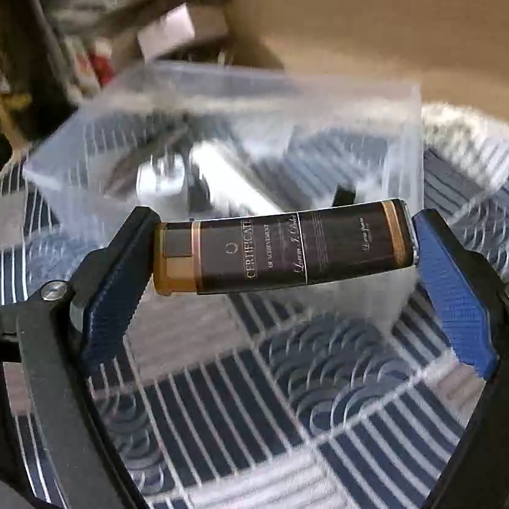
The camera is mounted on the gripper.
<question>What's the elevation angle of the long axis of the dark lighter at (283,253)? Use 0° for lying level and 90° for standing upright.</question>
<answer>1°.</answer>
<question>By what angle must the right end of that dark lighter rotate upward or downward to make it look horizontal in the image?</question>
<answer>Turn it 7° down.</answer>
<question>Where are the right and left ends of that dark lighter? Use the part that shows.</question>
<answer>(413,232) and (151,263)</answer>
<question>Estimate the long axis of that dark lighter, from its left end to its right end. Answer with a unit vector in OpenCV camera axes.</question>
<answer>x=0.99, y=-0.11, z=-0.04</answer>
